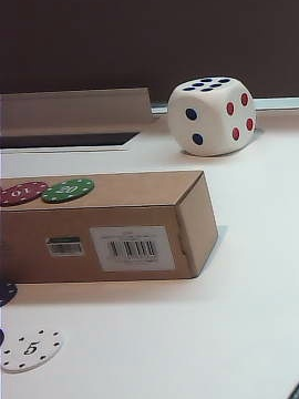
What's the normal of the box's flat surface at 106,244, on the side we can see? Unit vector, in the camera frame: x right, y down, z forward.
x=-0.40, y=0.43, z=-0.81

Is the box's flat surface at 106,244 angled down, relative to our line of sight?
yes

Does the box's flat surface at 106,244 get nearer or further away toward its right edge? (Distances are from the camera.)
nearer

